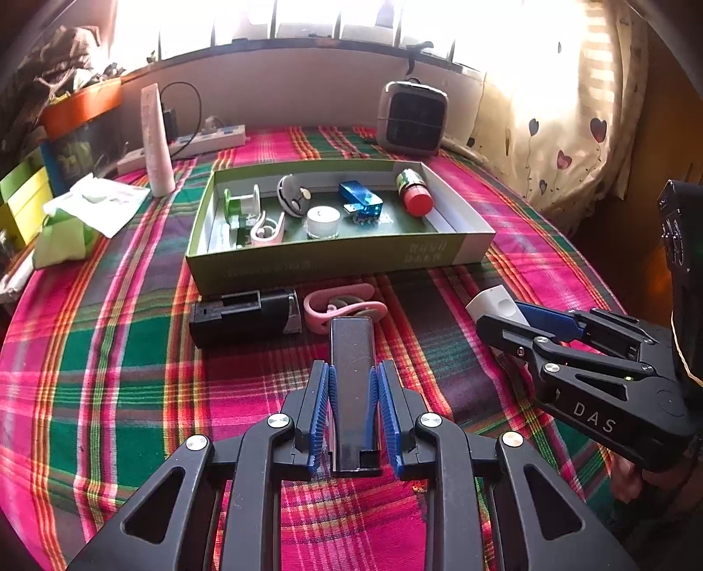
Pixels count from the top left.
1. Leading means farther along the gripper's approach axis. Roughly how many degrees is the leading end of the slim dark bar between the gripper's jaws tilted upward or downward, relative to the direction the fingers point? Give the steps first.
Ends: upper (352, 315); lower (355, 476)
Axis, lower to upper (right, down, forward): (-0.02, -0.77, 0.64)
Fingers: (-0.01, -0.22, 0.98)
Result: 38 deg up.
